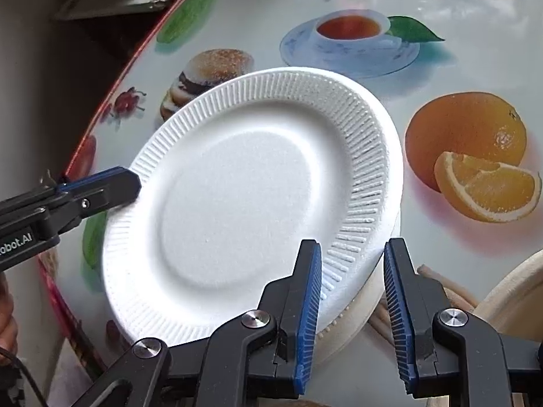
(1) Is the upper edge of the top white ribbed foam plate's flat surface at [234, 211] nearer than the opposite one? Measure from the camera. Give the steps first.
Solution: Normal (right, down, forward): x=-0.48, y=-0.40, z=-0.78
Result: No
